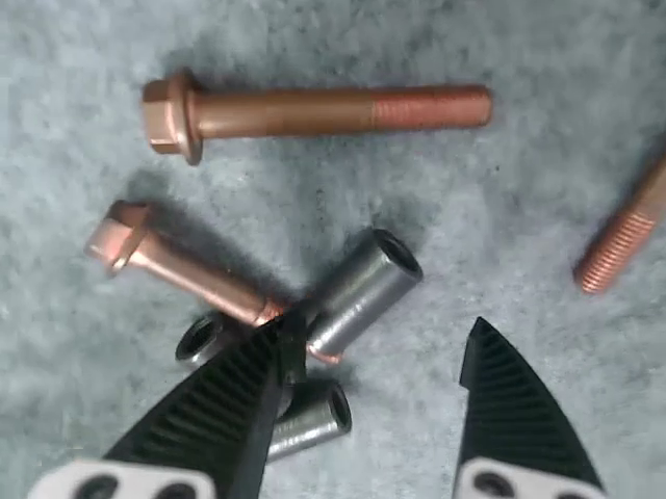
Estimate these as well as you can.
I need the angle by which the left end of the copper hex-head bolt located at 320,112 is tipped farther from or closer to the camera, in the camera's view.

Closer to the camera by 7°.

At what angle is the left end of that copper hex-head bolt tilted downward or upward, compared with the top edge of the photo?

Downward by 3°.

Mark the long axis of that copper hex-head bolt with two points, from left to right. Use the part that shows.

144,119 and 492,104

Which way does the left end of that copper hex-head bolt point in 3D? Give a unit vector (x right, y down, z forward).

x=-0.99, y=0.08, z=-0.11

